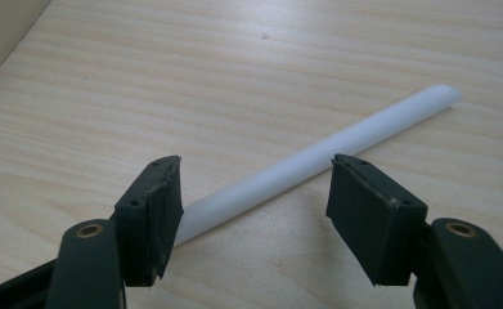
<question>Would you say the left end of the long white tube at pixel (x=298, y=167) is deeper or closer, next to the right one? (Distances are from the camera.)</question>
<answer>closer</answer>
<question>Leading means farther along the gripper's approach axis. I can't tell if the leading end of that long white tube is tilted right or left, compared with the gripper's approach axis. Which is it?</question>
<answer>right</answer>
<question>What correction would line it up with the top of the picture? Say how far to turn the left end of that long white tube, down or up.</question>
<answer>turn it up by 27°</answer>
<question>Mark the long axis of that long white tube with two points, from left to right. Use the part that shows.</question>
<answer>(x=169, y=232) and (x=455, y=88)</answer>
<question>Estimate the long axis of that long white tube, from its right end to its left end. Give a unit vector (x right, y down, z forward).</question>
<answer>(-0.88, 0.42, -0.22)</answer>
